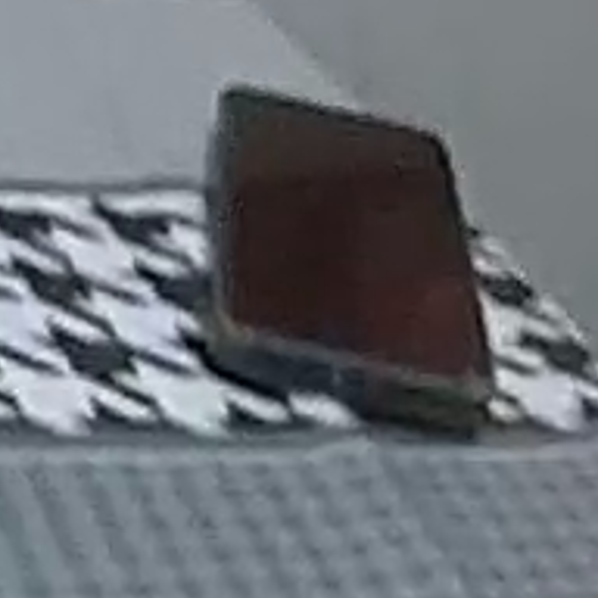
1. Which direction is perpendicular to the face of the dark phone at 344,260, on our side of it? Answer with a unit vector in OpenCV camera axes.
(0.25, -0.86, -0.44)
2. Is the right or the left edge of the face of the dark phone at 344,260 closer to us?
the left edge
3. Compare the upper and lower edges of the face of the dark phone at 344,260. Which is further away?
the upper edge
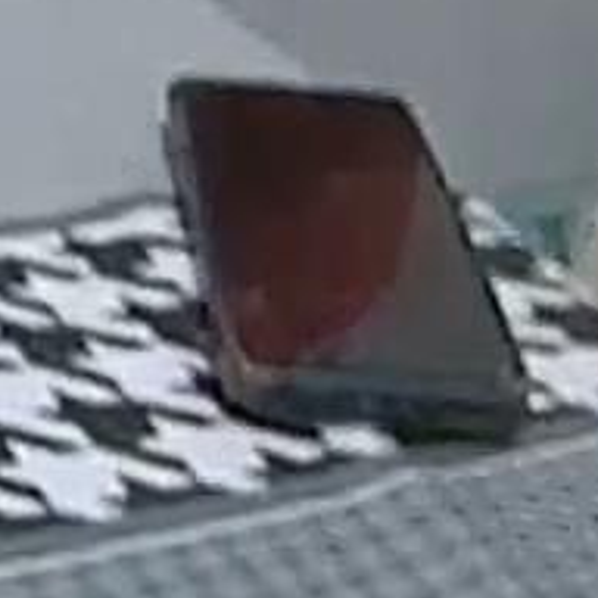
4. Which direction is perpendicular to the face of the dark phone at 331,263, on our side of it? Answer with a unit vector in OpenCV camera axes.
(0.16, -0.86, -0.49)
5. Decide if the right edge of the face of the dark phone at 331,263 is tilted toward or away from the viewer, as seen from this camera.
away
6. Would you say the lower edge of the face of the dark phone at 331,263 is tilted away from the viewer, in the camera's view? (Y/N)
N
